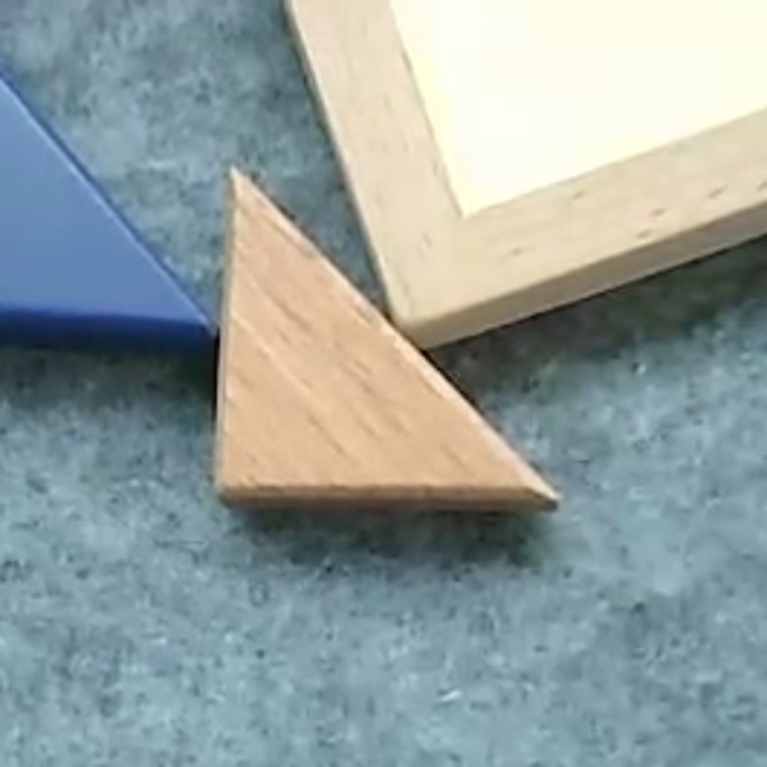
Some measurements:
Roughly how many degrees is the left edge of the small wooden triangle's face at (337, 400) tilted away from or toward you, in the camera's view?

Away by 7°.

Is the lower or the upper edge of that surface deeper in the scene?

Upper.

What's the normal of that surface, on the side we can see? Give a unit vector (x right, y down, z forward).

x=-0.09, y=-0.23, z=-0.97

